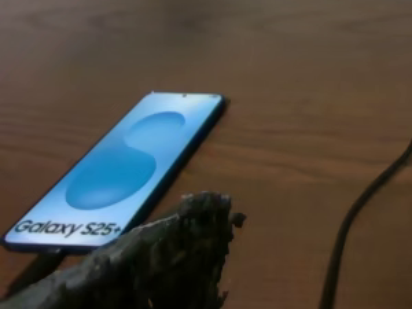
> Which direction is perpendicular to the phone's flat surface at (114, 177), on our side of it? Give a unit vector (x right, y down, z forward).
(-0.28, -0.73, -0.62)
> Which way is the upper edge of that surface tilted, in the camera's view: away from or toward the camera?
away from the camera
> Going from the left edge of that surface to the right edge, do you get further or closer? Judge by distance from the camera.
closer
